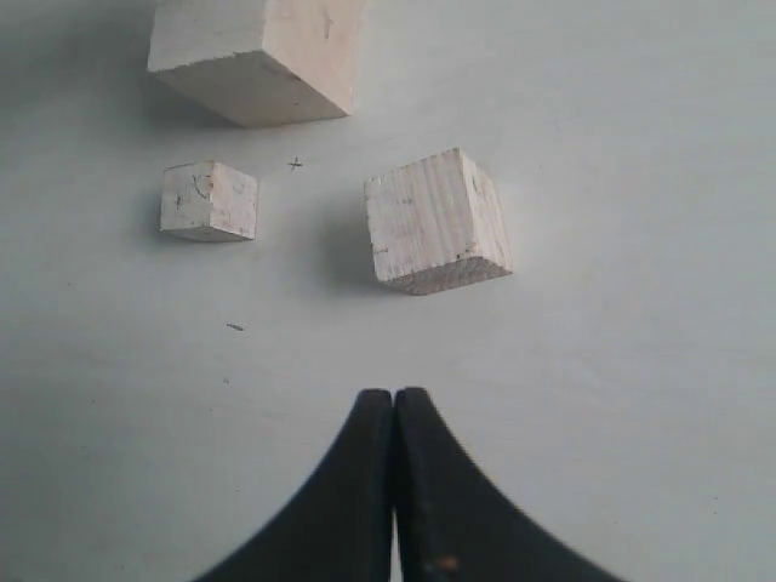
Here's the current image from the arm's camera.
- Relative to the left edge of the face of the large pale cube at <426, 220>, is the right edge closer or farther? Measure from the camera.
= closer
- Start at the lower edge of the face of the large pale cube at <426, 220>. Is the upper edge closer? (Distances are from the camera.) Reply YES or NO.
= NO
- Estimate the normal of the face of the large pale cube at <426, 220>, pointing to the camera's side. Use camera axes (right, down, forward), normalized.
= x=-0.44, y=-0.15, z=-0.89
